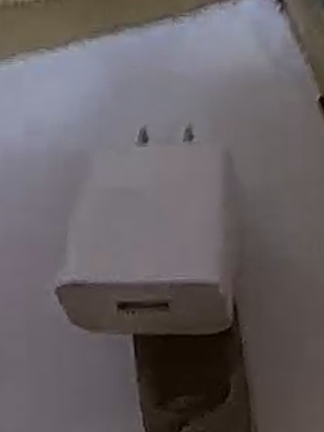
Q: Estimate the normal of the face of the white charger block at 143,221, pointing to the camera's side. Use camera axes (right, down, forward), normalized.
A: (-0.18, -0.65, -0.74)
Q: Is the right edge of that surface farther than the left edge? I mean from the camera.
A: no
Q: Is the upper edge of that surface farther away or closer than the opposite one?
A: farther away
